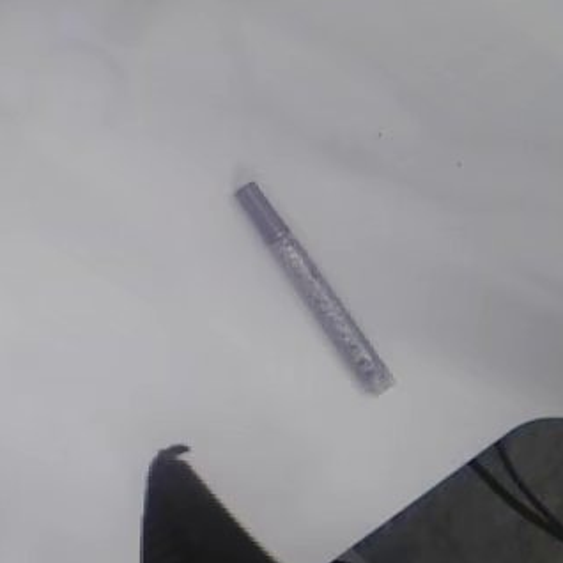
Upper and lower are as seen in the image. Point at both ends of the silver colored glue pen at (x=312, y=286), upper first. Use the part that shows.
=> (x=244, y=185) and (x=383, y=391)
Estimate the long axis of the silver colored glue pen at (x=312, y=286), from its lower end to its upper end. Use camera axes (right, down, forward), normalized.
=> x=-0.54, y=-0.83, z=-0.15
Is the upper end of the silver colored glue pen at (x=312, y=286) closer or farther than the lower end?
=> Closer.
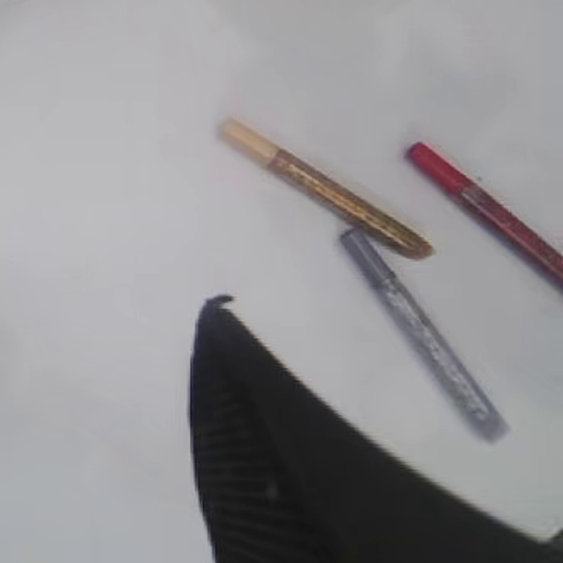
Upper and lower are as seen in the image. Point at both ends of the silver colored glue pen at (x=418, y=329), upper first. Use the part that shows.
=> (x=348, y=232) and (x=496, y=439)
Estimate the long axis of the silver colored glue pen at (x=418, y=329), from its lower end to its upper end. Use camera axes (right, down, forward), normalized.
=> x=-0.55, y=-0.82, z=-0.16
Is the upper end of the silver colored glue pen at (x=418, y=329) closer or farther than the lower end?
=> Closer.
